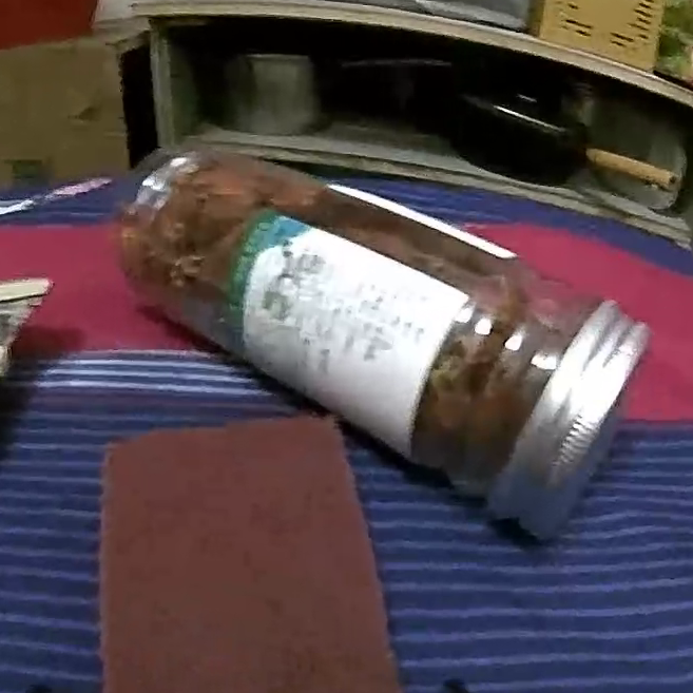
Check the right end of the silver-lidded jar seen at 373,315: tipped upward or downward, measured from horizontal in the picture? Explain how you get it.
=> Ends: right 606,451; left 126,205
Result: Down
